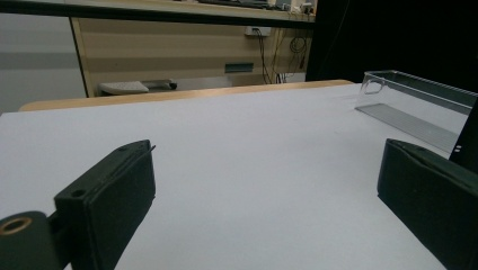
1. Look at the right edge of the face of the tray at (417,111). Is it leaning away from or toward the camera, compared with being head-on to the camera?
Toward.
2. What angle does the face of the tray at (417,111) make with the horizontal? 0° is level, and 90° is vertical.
90 degrees.
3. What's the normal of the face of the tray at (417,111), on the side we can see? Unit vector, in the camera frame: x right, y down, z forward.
(-0.88, 0.16, -0.46)
